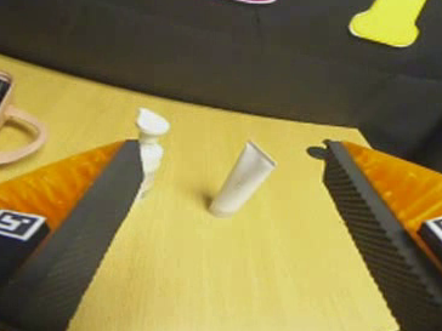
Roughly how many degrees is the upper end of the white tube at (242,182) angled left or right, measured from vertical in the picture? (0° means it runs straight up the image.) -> 35 degrees right.
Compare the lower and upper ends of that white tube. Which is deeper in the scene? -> The lower end.
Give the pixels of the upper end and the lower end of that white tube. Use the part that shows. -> (265,148) and (217,216)
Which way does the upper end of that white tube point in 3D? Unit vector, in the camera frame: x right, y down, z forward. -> [0.32, -0.65, -0.69]
